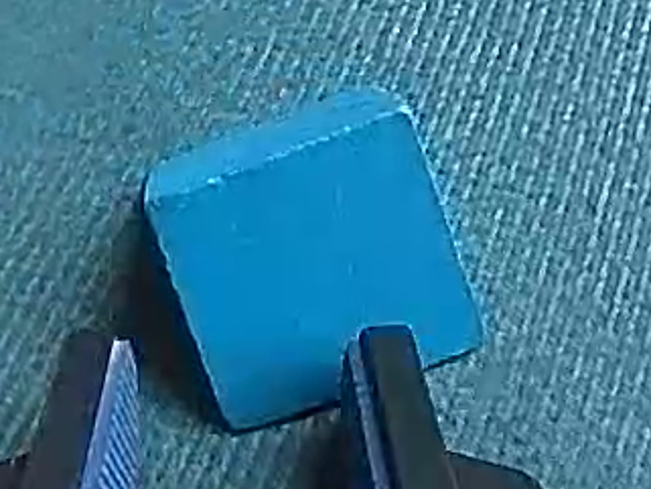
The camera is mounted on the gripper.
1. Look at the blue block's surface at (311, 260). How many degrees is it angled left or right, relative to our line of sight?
1° right
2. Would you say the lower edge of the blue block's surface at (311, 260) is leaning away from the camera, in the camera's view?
Yes
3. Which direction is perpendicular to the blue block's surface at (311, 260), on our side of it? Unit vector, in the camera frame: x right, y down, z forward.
x=0.02, y=0.19, z=-0.98
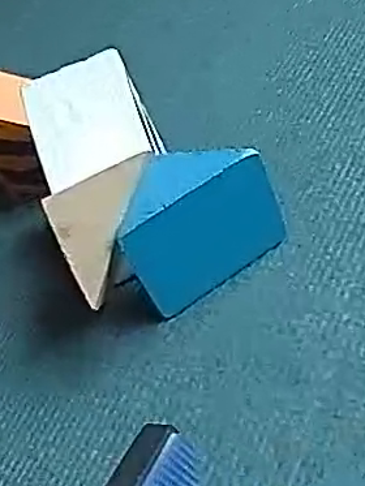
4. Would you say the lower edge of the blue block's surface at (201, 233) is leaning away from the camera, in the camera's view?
Yes
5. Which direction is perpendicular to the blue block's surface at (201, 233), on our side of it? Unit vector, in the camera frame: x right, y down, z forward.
x=0.43, y=0.49, z=-0.76
